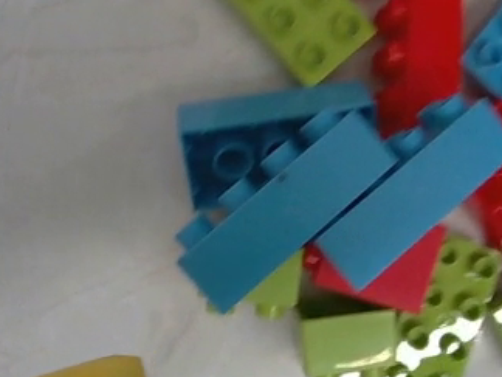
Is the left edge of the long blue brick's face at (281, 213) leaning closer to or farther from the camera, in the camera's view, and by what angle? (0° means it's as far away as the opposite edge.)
5 degrees closer
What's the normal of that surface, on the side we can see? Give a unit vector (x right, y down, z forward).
(0.04, 0.02, -1.00)
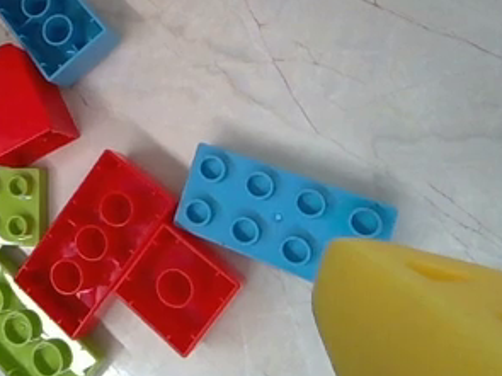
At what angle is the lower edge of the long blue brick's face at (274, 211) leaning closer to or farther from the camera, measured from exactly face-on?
0 degrees
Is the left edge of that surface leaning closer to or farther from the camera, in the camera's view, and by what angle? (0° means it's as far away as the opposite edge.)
6 degrees farther
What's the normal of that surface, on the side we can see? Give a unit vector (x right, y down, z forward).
(-0.13, -0.04, -0.99)
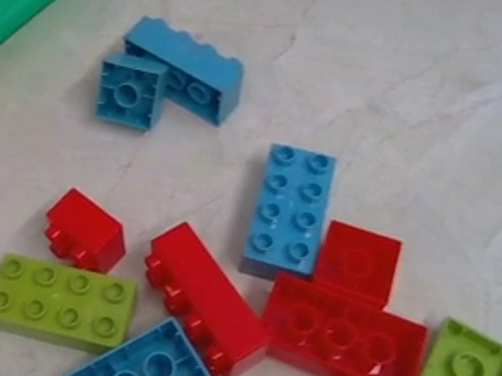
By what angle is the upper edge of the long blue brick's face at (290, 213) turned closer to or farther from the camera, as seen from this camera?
29 degrees farther
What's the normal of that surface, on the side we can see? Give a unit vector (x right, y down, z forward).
(0.10, -0.51, -0.86)
